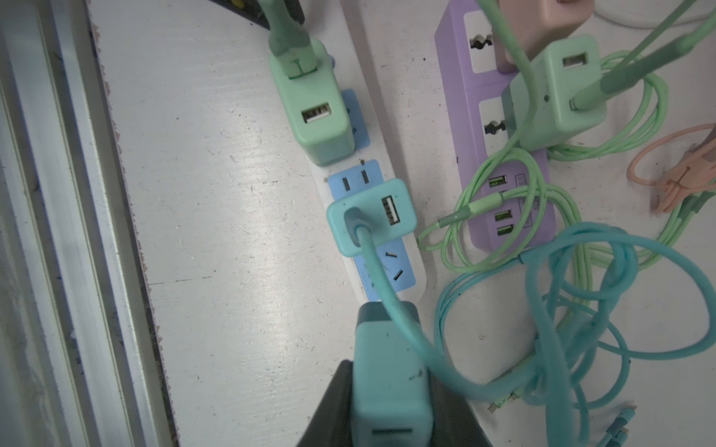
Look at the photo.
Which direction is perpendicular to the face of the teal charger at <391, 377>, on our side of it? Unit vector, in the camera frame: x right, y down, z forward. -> (-0.08, -0.73, -0.68)
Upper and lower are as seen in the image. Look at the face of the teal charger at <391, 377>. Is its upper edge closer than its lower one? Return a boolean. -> False
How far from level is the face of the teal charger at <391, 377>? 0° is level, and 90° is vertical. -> 49°.
